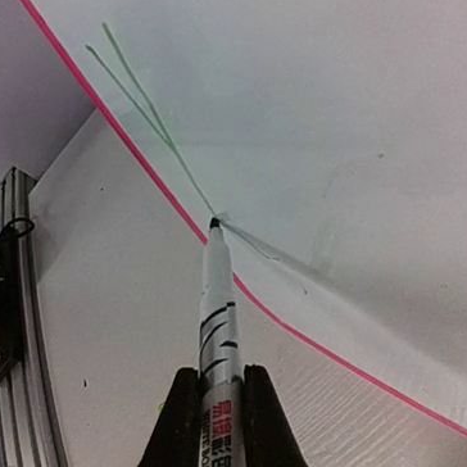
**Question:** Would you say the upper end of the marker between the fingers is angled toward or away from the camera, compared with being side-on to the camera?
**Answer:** Away

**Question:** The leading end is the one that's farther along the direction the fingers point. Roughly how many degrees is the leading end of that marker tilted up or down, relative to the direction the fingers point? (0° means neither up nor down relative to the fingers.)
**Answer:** Down by 4 degrees

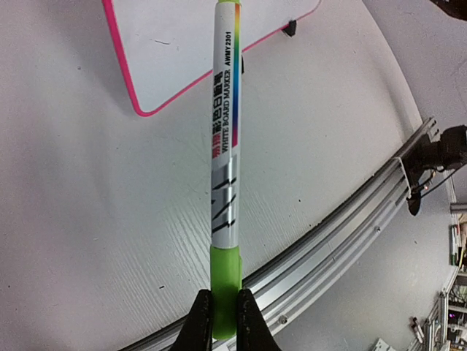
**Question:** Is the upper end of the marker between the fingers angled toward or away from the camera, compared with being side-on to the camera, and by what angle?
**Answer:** Toward by 1 degree

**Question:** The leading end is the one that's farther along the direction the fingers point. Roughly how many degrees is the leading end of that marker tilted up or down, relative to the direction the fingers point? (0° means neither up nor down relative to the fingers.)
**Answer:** Up by 66 degrees

